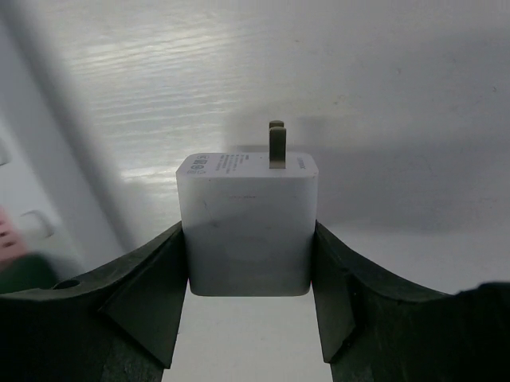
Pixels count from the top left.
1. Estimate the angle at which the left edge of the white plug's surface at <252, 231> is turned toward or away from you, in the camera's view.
away by 2 degrees
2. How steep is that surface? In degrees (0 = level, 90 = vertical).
7 degrees
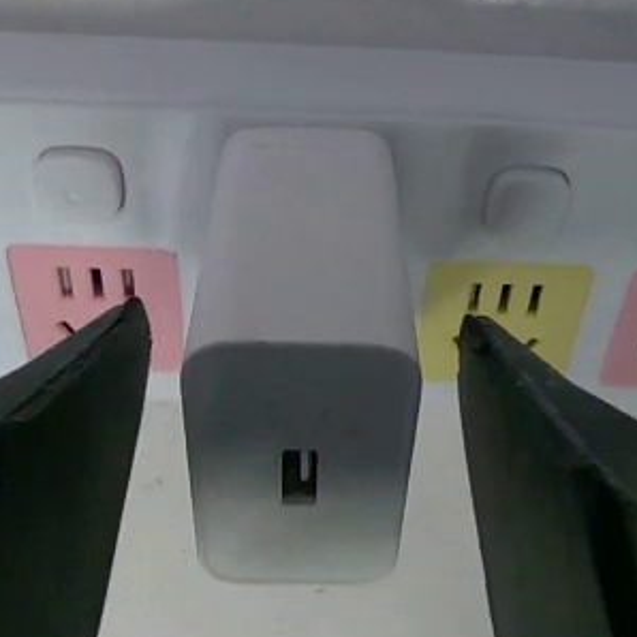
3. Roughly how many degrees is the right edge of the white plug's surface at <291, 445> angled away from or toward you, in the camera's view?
away by 1 degree
